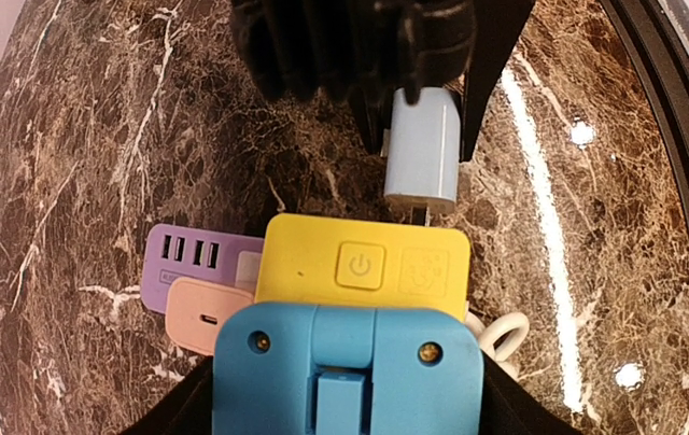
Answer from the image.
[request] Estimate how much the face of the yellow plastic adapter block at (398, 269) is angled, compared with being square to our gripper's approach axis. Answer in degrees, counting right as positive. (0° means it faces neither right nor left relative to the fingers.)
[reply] -12
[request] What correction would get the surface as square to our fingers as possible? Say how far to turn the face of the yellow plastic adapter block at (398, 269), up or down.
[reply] turn it down by 44°
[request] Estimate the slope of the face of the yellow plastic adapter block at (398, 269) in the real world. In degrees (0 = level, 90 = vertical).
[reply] 5°
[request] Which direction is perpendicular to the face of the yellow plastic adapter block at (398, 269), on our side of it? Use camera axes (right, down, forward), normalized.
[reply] x=-0.15, y=-0.24, z=-0.96
